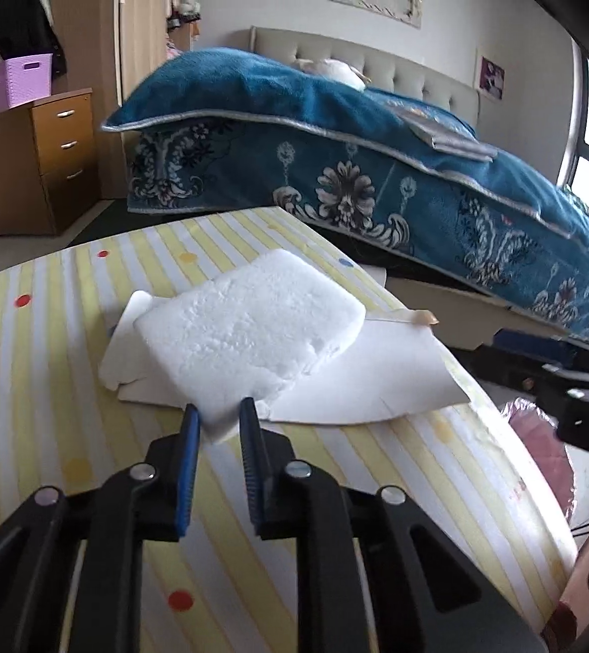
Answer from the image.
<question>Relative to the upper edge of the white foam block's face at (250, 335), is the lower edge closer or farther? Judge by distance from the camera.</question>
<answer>closer</answer>
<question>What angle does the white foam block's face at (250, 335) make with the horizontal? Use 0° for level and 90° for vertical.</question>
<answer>8 degrees</answer>
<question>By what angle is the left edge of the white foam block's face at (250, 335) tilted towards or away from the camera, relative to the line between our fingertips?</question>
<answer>3 degrees away</answer>
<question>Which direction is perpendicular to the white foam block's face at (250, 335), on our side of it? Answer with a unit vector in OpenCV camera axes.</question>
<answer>x=0.15, y=-0.62, z=-0.77</answer>
